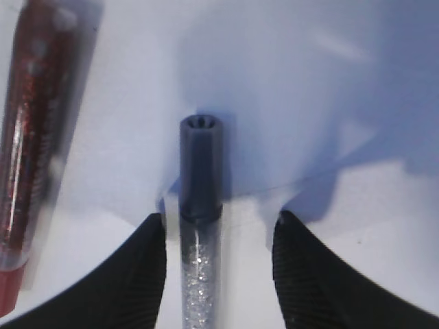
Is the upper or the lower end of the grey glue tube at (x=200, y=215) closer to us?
the upper end
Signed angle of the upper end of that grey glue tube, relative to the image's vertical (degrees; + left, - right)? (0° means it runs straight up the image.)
0
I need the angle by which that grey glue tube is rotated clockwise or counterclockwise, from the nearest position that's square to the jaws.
1° clockwise
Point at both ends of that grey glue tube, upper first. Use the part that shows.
(x=199, y=115) and (x=200, y=328)
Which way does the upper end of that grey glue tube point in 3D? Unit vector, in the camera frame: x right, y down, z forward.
x=0.02, y=-0.83, z=-0.55
